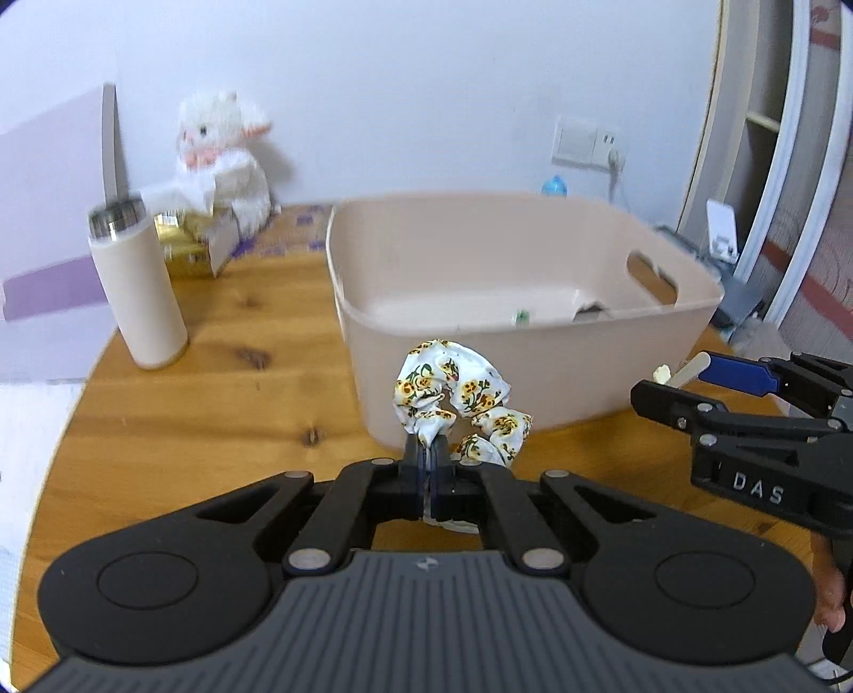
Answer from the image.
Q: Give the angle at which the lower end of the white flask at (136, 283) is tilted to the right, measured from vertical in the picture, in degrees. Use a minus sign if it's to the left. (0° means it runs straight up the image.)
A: 19
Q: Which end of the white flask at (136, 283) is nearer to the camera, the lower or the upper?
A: the upper end
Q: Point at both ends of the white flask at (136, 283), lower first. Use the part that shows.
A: (168, 364) and (113, 200)
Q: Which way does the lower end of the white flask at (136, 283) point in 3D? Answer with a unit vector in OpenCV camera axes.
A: (-0.05, 0.77, 0.63)
